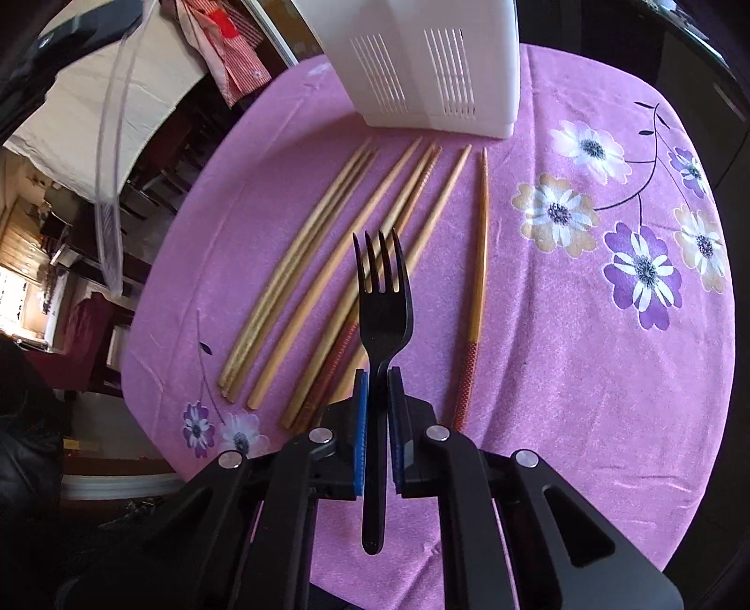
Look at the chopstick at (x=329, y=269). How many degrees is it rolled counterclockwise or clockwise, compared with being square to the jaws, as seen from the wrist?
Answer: Clockwise by 32°
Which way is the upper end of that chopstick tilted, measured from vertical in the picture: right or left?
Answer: Right
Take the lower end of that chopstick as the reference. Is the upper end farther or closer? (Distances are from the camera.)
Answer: Farther
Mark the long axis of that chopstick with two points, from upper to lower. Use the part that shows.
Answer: (x=419, y=136) and (x=249, y=408)
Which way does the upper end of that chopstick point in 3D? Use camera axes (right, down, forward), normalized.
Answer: [0.51, -0.85, 0.10]
